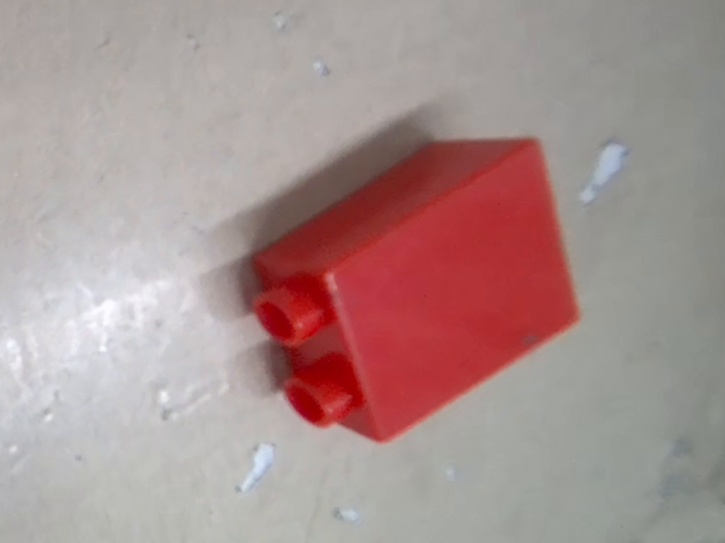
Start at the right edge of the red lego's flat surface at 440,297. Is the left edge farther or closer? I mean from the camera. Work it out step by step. Normal (right, down, forward): [0.71, 0.16, -0.69]
Result: closer
